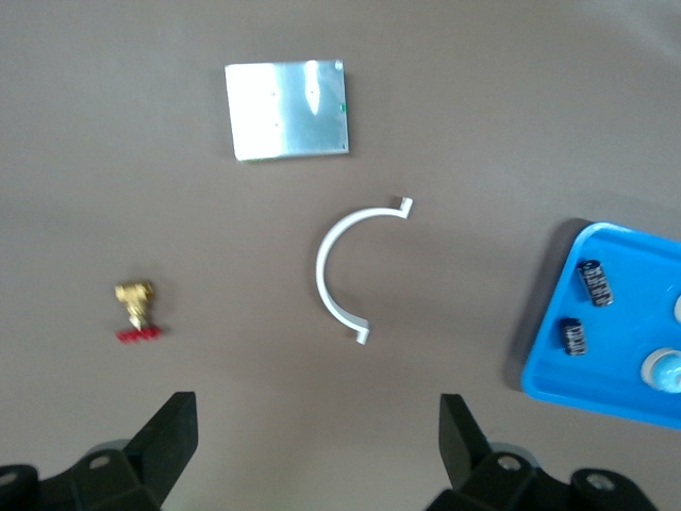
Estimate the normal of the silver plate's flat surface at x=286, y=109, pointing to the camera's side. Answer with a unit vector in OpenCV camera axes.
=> [0.07, 0.22, -0.97]
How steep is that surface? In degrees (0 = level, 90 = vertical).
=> 1°
